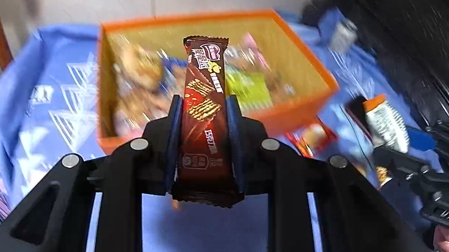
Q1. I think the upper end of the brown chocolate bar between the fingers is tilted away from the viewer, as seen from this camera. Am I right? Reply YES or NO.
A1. YES

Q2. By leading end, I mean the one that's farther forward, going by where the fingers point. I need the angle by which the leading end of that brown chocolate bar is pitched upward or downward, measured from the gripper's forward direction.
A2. Up by 18 degrees.

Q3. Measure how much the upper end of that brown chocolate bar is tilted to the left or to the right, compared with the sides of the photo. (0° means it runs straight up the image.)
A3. 0 degrees.

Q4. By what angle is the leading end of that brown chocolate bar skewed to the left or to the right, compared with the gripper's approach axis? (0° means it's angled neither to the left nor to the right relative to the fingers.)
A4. Right by 1 degree.

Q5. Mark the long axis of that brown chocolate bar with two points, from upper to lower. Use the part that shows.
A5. x=204, y=36 and x=205, y=207

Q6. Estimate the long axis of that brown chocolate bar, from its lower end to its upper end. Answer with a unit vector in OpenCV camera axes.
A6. x=-0.07, y=-0.81, z=0.59

